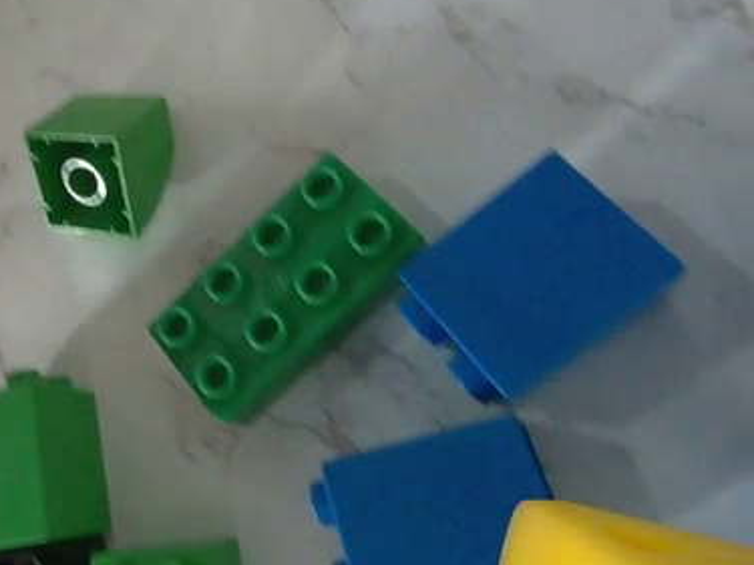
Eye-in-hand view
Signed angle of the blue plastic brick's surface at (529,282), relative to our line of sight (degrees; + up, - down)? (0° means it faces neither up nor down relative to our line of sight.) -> 12
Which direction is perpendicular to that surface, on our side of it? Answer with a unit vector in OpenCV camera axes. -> (-0.19, -0.20, -0.96)
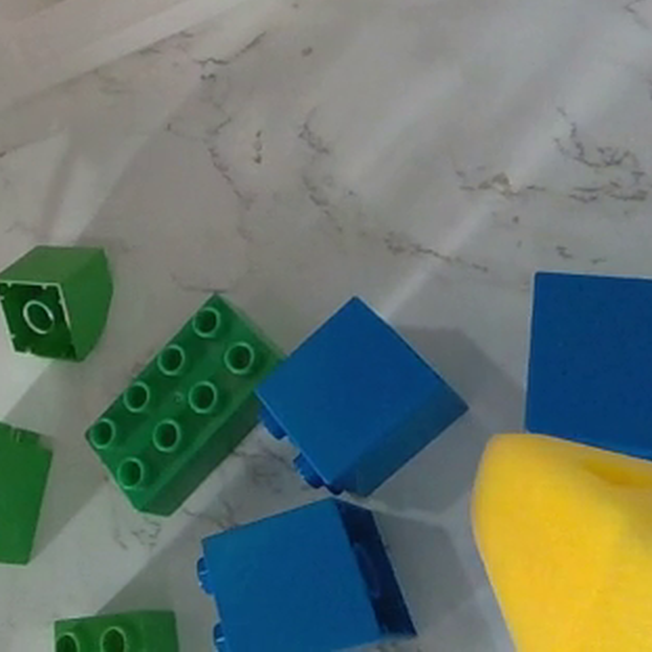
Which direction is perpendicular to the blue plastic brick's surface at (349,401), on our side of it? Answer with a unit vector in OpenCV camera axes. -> (-0.30, -0.26, -0.92)
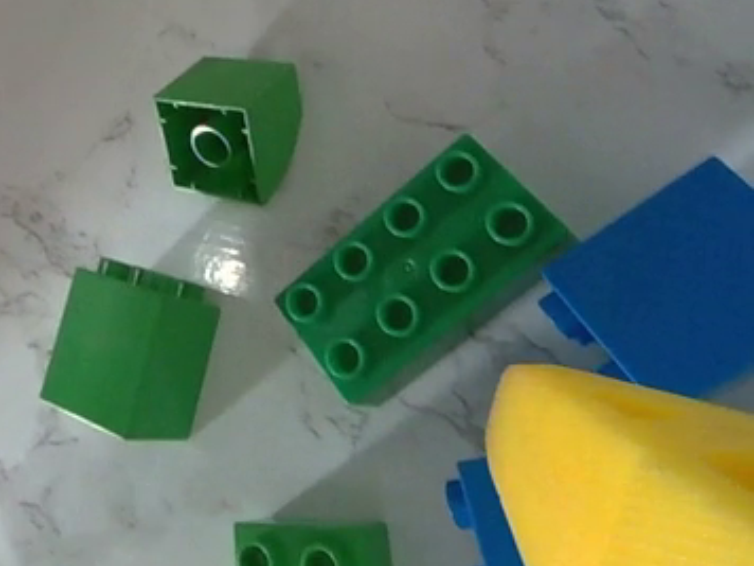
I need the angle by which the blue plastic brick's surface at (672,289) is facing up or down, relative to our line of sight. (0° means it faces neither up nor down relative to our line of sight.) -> Up by 8 deg.
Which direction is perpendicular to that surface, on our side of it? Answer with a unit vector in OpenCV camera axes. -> (-0.31, -0.13, -0.94)
